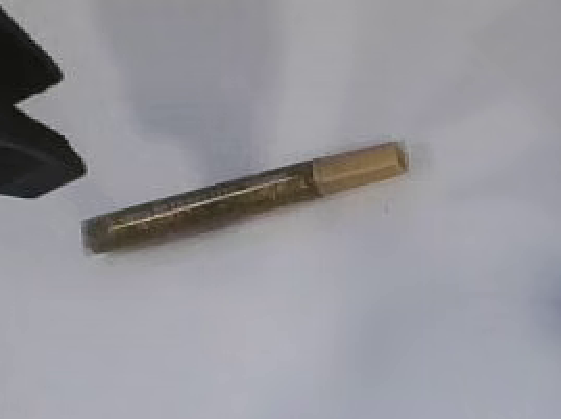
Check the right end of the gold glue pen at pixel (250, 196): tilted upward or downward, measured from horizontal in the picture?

up

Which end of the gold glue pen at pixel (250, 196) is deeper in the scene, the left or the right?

left

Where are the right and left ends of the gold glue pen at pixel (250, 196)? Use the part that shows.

(405, 154) and (83, 241)

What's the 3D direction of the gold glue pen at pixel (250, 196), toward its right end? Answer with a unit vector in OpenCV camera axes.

x=0.89, y=-0.27, z=-0.37

